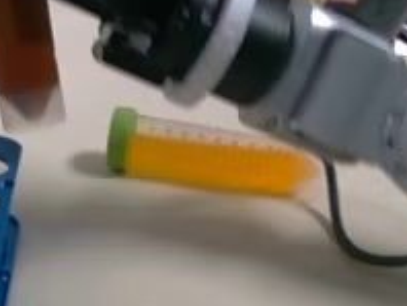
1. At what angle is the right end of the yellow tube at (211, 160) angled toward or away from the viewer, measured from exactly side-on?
3° away
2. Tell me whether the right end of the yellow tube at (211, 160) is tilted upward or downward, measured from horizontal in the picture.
down
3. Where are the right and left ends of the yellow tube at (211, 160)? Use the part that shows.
(316, 179) and (107, 142)
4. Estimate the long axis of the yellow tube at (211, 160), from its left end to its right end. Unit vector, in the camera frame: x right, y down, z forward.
x=0.98, y=0.18, z=0.04
